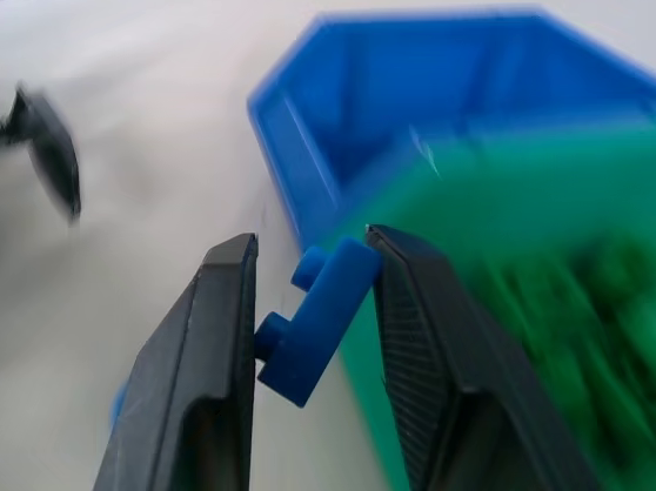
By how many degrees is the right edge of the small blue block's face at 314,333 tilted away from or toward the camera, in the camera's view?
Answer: 10° away from the camera.
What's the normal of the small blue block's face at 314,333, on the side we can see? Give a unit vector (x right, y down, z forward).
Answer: x=0.19, y=-0.06, z=-0.98
